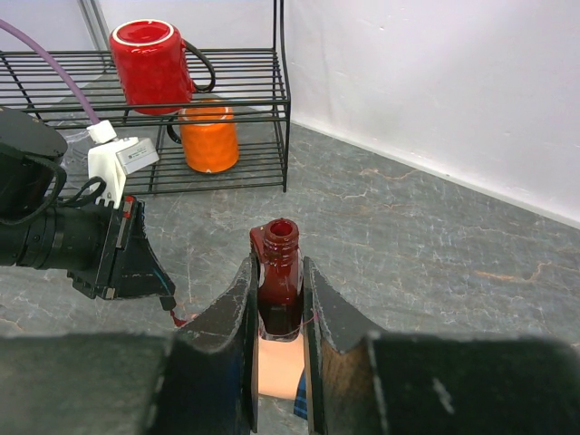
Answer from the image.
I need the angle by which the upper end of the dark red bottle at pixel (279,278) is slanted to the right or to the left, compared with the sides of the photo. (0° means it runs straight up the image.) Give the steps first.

Ends: upper (277,219); lower (281,340)
Result: 2° to the left.

